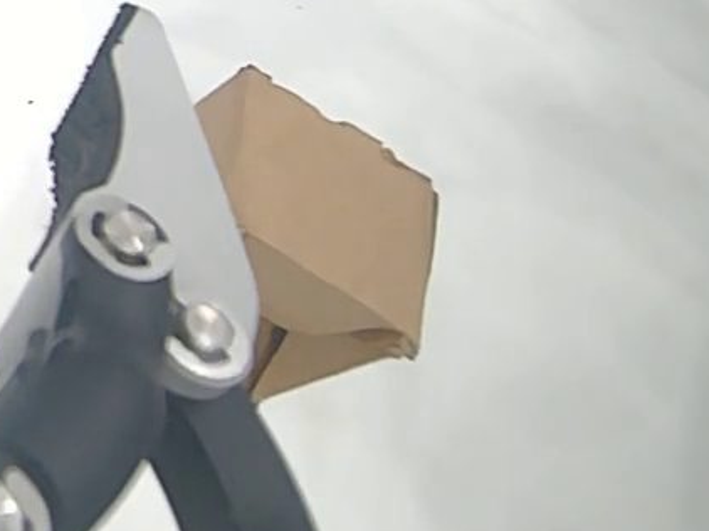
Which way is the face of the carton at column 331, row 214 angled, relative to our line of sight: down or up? up
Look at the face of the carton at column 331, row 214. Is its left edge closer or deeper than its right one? closer
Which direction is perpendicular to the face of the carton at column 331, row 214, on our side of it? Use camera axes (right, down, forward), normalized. [0.67, -0.37, -0.65]
